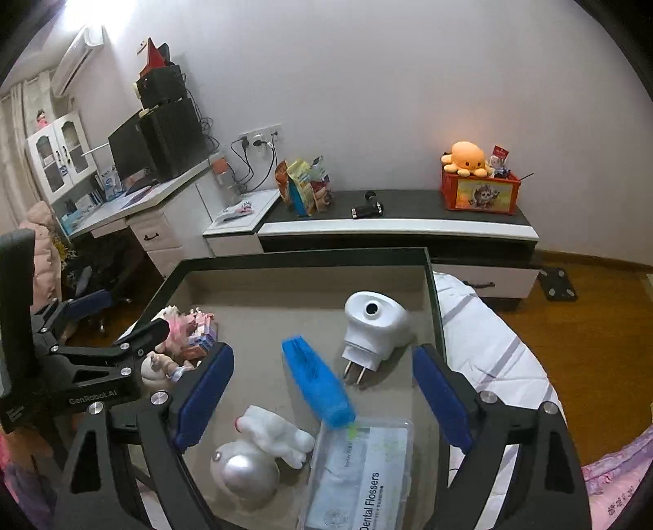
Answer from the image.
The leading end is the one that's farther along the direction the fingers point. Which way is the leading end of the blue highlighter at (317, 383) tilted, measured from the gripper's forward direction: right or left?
left
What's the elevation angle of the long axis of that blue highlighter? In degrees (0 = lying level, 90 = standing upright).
10°
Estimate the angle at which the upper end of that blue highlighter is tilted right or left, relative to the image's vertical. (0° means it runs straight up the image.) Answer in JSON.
{"direction": "left", "degrees": 32}
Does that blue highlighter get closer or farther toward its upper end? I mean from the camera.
farther
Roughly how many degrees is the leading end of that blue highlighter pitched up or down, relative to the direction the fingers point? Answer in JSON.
{"direction": "up", "degrees": 12}
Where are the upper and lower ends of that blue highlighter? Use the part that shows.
(289, 337) and (346, 427)
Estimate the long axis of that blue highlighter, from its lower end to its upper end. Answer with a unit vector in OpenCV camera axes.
[-0.45, -0.36, 0.81]
